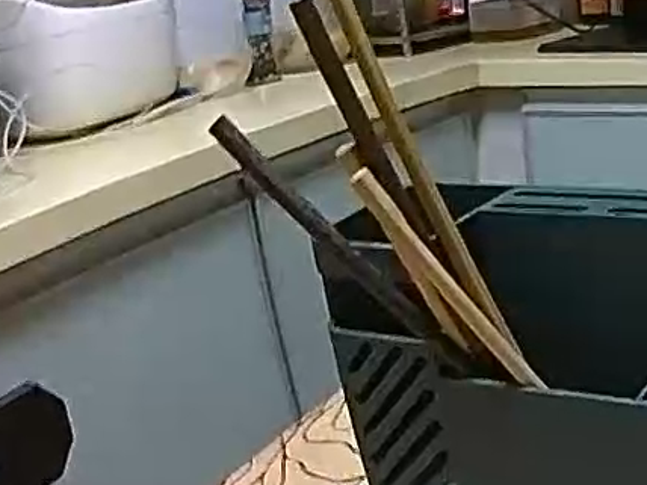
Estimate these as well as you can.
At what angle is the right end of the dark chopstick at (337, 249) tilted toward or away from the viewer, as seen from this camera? 7 degrees away from the viewer
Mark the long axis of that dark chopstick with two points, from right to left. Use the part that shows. (469, 371) and (211, 122)
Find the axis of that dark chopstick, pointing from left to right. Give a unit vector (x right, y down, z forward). (0.73, 0.68, 0.10)
